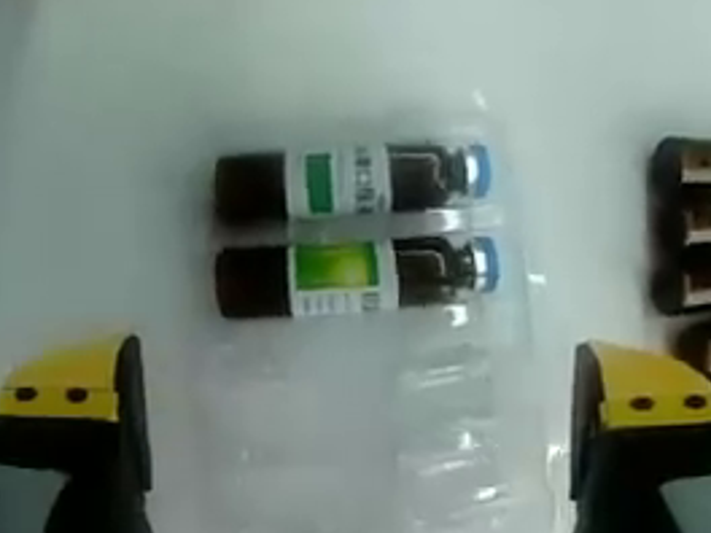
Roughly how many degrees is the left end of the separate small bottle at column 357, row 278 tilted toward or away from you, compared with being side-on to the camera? 4° toward
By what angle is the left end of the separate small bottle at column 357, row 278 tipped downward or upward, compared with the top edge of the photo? 4° down
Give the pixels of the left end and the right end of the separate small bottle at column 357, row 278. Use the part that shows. column 214, row 284 and column 498, row 263
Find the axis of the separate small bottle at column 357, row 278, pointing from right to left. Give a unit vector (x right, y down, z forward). x=-1.00, y=0.08, z=-0.06
